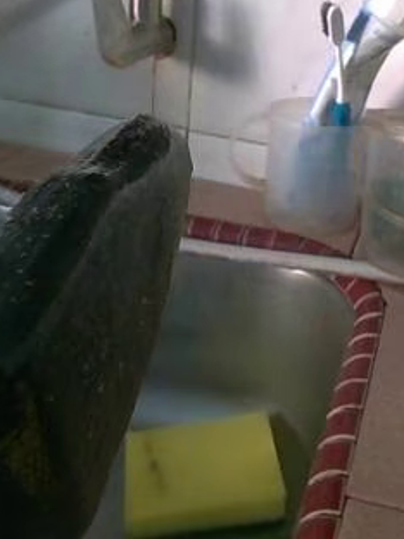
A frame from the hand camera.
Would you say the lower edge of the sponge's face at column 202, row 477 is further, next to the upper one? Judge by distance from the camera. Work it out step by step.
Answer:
Normal (right, down, forward): (-0.05, -0.77, -0.63)
Result: no
